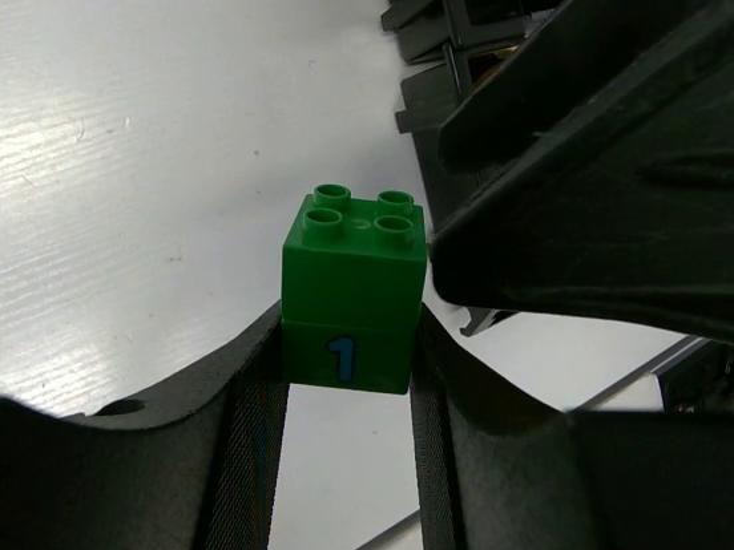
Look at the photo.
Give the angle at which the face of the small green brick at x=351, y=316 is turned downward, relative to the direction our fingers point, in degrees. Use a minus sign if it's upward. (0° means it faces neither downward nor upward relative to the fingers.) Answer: -24
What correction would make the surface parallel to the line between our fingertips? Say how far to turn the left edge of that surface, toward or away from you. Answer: turn it toward me by 2 degrees
